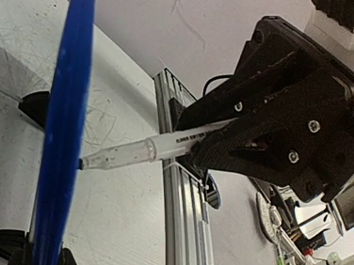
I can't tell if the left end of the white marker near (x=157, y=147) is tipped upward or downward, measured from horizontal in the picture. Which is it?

down

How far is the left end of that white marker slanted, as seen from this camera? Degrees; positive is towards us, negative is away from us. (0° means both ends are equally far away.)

24

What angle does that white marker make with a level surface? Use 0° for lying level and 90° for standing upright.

41°

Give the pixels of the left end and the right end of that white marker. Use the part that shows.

(x=79, y=167) and (x=234, y=123)

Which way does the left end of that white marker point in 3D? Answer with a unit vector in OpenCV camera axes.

(-0.86, 0.24, -0.45)

